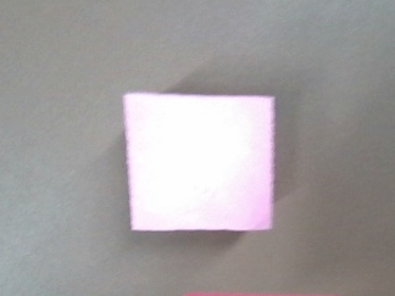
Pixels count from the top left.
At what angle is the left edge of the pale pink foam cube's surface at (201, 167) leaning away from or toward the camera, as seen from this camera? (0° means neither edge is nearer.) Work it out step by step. Normal (right, down, forward): x=-0.04, y=0.02, z=-1.00
Result: Away from the camera by 2°.
